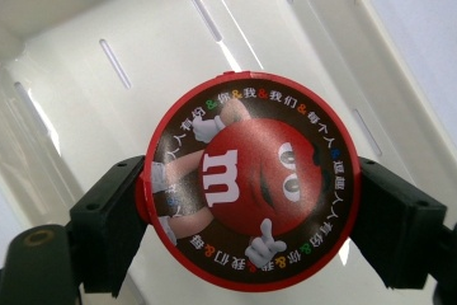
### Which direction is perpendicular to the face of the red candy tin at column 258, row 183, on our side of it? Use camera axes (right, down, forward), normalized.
x=0.04, y=-0.04, z=-1.00

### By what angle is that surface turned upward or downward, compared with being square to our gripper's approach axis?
Upward by 20 degrees

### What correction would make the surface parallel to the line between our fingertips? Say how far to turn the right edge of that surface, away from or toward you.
0 degrees

